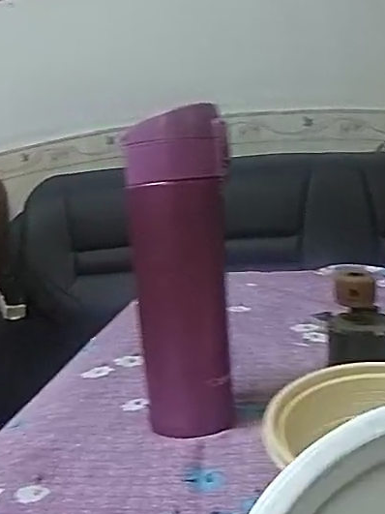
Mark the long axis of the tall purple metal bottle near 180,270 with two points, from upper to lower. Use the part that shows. 174,104 and 193,438
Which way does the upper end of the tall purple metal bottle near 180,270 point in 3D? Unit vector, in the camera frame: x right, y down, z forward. (-0.06, -0.99, -0.12)
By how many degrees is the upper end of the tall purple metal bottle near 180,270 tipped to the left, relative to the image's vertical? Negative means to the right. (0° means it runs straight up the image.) 3
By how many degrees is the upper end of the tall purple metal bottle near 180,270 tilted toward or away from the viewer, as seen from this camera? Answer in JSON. {"direction": "toward", "degrees": 9}
